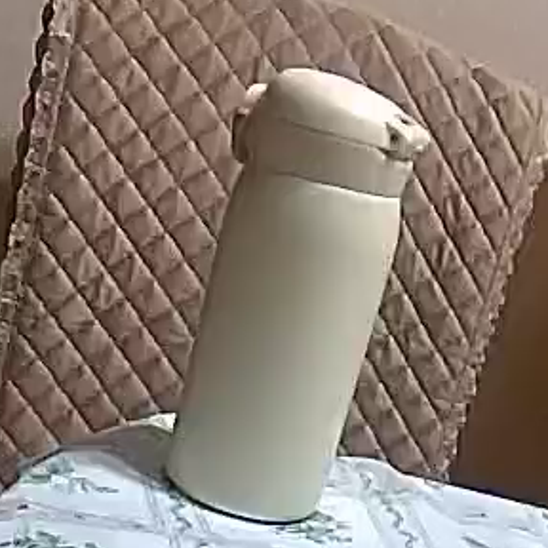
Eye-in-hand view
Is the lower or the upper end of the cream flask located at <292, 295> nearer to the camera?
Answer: the upper end
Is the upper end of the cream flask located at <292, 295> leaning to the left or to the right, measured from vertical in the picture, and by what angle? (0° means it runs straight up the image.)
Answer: 13 deg to the right
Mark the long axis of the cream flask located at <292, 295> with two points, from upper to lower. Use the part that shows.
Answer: <341, 75> and <241, 518>
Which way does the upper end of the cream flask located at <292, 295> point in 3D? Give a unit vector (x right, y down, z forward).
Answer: (0.21, -0.95, -0.21)
